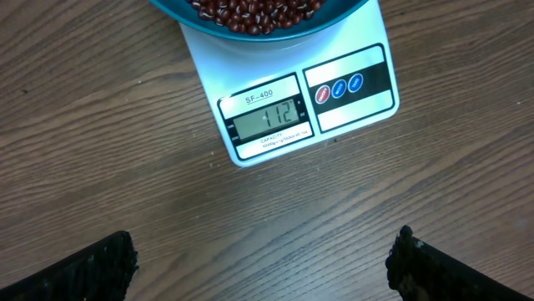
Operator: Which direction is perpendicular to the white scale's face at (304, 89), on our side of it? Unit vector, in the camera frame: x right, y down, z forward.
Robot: (0.06, 0.24, -0.97)
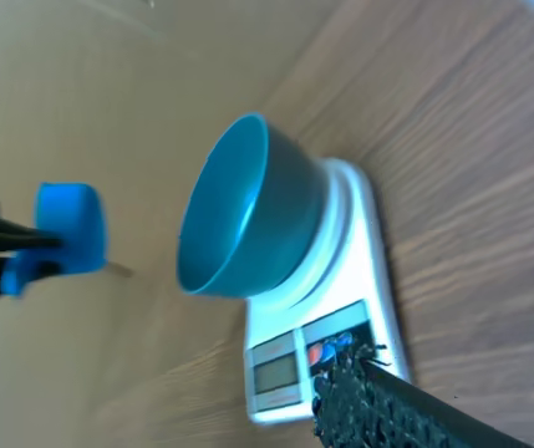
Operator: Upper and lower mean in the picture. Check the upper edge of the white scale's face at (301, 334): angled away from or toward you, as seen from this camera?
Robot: Away from me
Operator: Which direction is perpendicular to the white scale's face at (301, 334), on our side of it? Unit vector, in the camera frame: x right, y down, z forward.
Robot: (-0.81, -0.26, -0.52)
